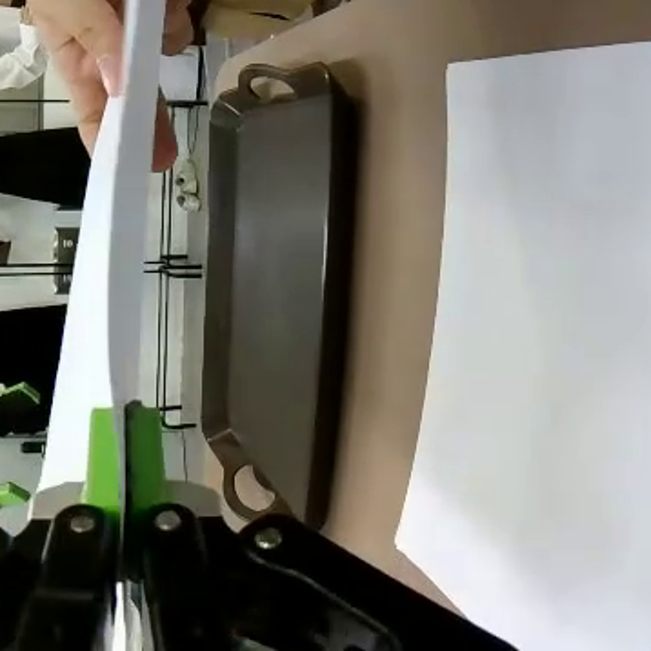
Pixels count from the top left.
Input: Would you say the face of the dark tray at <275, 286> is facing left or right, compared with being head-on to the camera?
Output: left
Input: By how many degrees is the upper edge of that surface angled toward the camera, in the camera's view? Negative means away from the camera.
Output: 4
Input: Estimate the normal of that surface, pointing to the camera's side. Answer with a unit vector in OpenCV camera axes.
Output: (-0.89, 0.05, -0.45)
